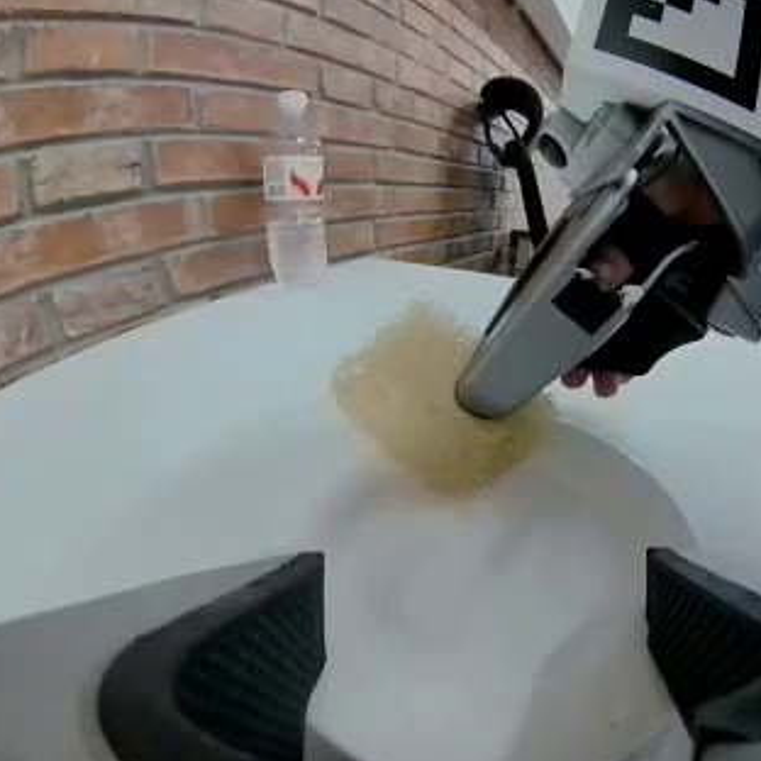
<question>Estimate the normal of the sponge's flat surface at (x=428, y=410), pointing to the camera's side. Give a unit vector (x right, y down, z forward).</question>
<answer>[0.02, -0.10, -0.99]</answer>
